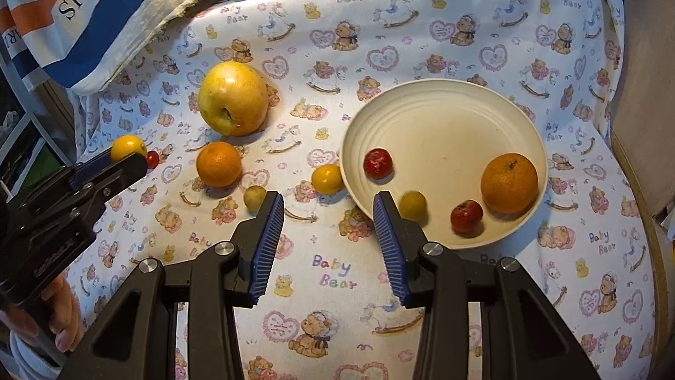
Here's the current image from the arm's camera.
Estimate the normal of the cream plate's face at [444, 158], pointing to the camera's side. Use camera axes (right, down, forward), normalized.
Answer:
(-0.21, -0.51, -0.83)
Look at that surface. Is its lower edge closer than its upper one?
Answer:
Yes.
